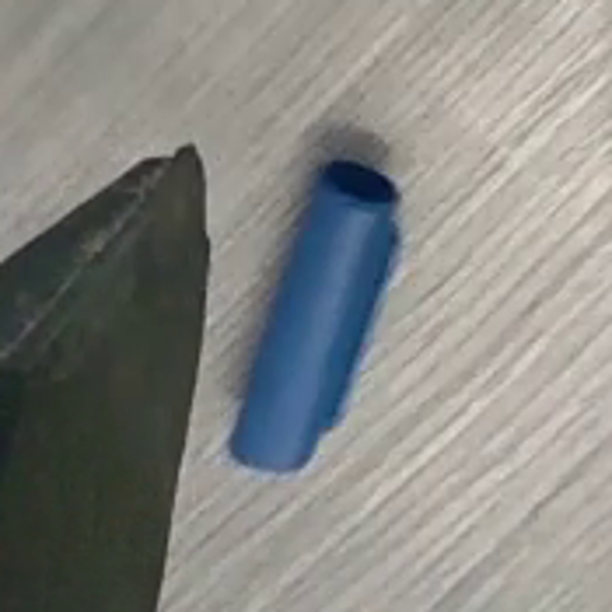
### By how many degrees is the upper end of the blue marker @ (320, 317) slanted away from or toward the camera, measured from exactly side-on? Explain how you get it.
Ends: upper (368, 167); lower (270, 474)
Axis, lower to upper (right, down, forward): x=0.26, y=-0.82, z=-0.51
Result: 31° toward

